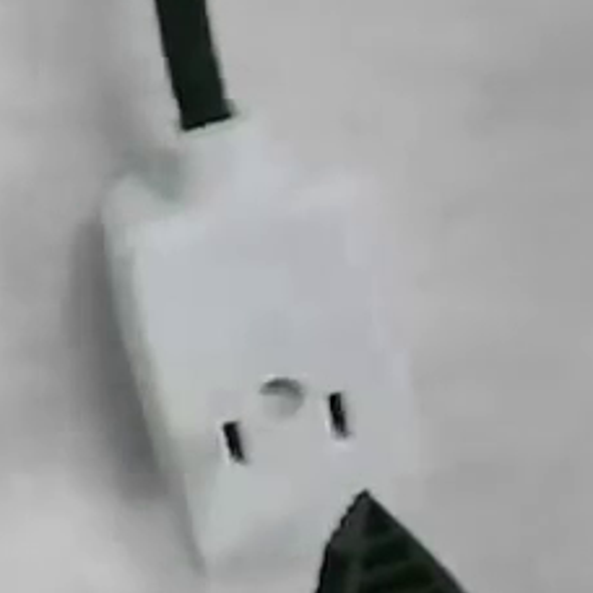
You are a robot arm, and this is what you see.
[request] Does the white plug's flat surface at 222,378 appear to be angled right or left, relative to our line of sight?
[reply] Right.
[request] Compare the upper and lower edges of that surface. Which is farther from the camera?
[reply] Lower.
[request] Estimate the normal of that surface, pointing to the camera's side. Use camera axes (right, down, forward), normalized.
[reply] [0.32, 0.40, -0.86]
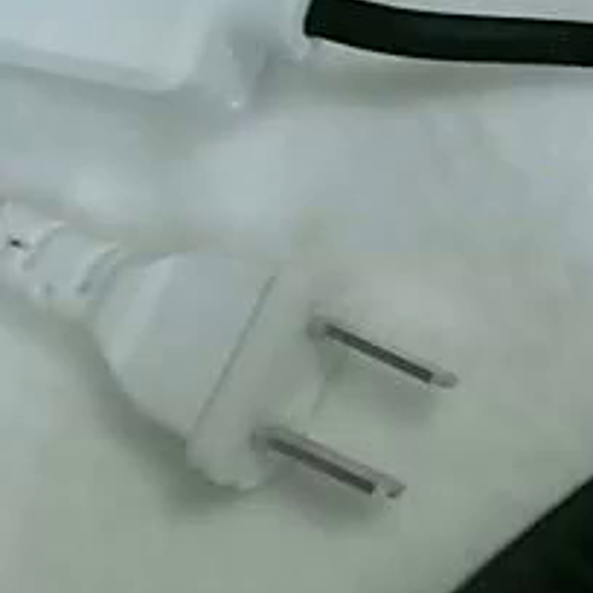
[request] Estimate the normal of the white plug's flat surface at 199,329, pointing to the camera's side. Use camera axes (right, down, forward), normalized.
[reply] [-0.43, -0.09, -0.90]
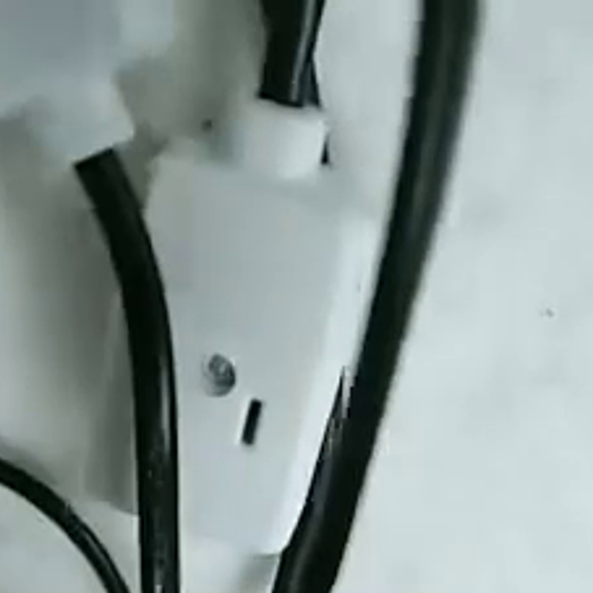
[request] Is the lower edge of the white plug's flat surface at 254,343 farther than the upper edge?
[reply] Yes.
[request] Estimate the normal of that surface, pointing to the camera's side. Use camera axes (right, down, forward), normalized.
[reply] [-0.13, 0.30, -0.95]
